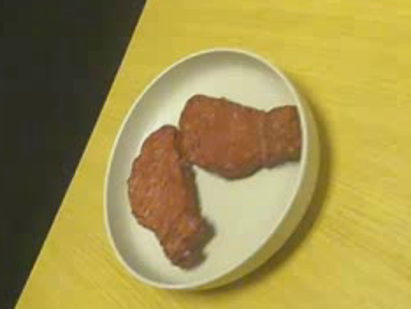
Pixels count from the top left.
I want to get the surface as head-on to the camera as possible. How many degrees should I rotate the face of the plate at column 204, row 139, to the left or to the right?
Turn it to the right by 46 deg.

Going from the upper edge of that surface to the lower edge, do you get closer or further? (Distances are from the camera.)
Closer.

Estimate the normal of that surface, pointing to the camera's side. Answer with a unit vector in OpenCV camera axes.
(-0.67, -0.34, -0.66)

